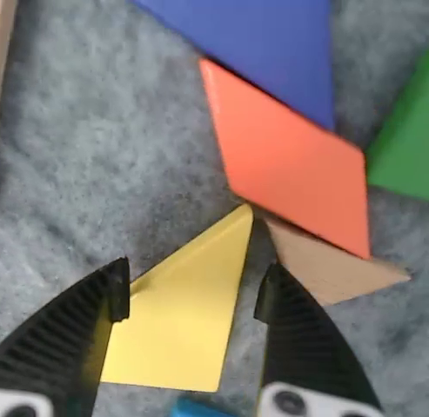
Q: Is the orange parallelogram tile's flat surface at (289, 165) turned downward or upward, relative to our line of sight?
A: Down
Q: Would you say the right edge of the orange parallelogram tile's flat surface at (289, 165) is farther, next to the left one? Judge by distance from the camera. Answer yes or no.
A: Yes
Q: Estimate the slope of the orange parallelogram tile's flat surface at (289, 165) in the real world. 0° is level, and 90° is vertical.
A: 1°
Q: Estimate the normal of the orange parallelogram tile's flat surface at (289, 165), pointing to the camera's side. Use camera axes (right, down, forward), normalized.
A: (0.13, 0.41, -0.90)
